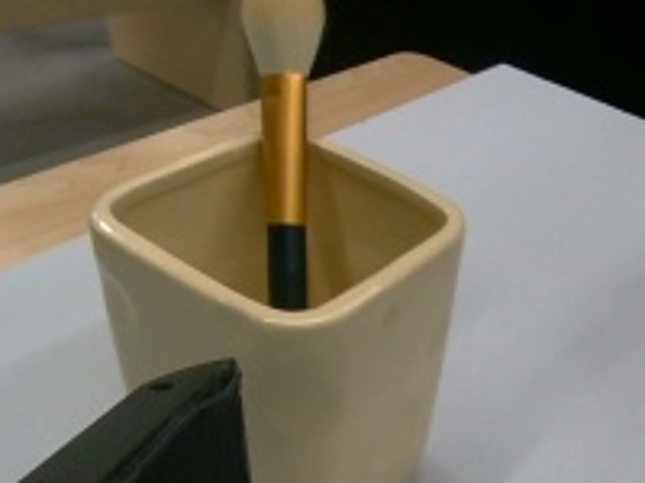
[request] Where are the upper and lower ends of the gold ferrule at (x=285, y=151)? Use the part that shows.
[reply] (x=283, y=74) and (x=286, y=224)
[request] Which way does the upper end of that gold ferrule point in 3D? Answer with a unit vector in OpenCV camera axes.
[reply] x=0.00, y=-1.00, z=0.03
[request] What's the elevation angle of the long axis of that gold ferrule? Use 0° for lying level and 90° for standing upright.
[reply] 55°
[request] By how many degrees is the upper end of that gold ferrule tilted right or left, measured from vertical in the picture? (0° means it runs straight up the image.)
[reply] 1° left
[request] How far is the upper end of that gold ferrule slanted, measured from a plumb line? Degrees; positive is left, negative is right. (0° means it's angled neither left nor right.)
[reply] 0
